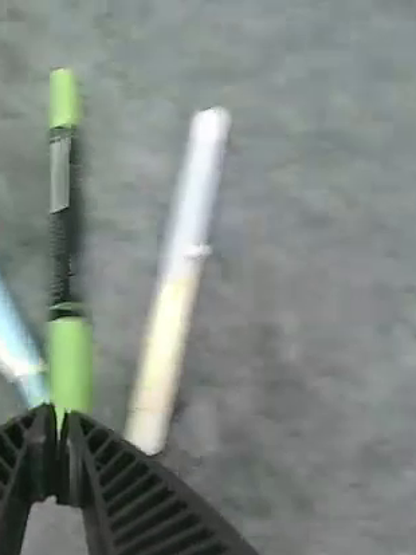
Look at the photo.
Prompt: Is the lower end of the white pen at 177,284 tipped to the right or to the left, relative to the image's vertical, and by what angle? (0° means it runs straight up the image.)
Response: 12 degrees to the left.

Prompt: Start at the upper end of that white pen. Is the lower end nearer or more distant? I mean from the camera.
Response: Nearer.

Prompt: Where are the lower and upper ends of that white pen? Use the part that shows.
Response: 141,452 and 216,106

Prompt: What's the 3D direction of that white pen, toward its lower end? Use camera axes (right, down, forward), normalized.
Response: x=-0.17, y=0.88, z=-0.44

